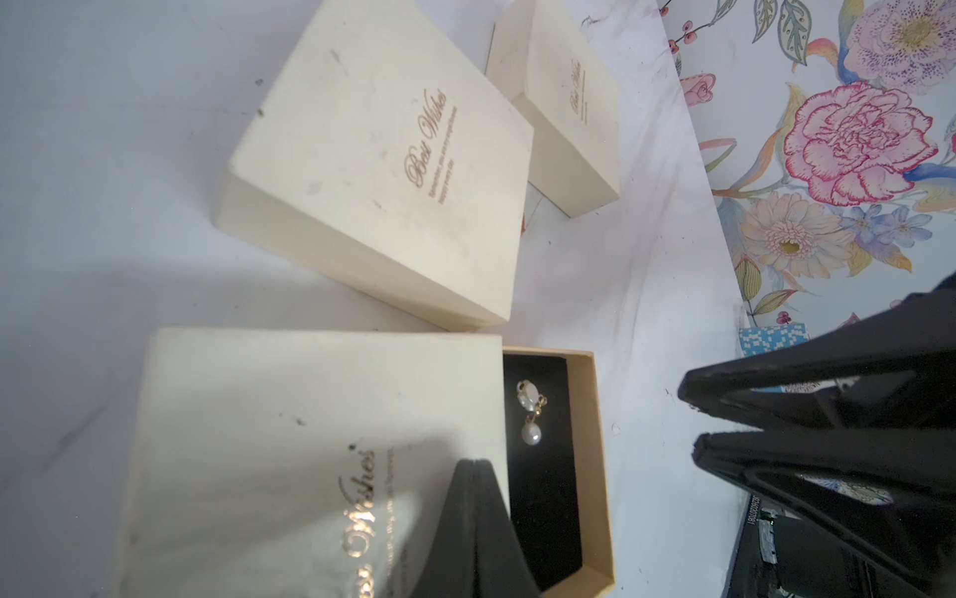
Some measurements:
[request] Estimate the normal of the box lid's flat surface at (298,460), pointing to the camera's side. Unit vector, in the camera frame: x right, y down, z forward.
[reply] (0.62, -0.16, -0.77)
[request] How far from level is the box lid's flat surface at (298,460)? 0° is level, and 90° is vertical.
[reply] 3°.
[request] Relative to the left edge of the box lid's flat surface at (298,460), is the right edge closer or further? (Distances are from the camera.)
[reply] Further.
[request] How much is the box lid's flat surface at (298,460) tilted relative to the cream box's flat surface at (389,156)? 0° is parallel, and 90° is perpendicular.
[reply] 3°.
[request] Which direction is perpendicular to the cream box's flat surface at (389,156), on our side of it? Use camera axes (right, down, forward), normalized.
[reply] (0.65, -0.18, -0.74)
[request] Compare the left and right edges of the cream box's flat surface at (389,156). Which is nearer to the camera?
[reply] Left.
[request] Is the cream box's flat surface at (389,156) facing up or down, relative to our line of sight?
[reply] Up.
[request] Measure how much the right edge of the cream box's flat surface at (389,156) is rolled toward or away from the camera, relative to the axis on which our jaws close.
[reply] 40° away.
